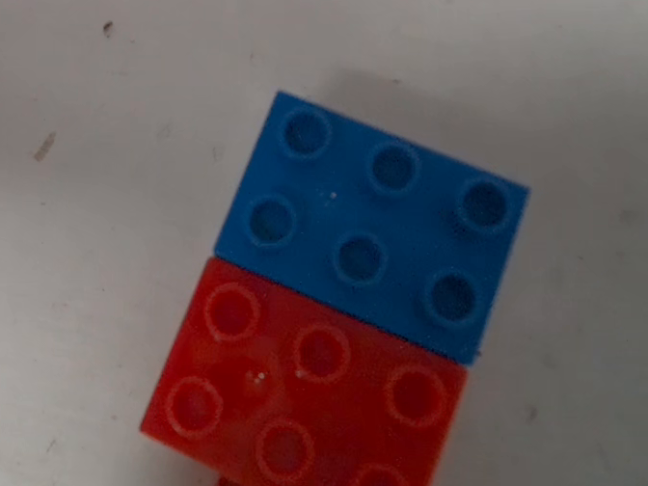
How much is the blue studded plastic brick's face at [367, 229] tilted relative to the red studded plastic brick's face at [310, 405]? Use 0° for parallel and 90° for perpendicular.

1 degree

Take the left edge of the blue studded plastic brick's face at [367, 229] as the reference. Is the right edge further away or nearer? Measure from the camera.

Further away

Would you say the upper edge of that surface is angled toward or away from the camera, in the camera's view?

Away

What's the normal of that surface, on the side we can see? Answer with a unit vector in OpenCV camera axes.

[0.13, -0.15, -0.98]

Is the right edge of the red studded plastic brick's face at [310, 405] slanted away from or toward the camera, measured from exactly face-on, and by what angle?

Away by 6 degrees

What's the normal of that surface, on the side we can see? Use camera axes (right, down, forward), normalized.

[0.13, -0.12, -0.98]

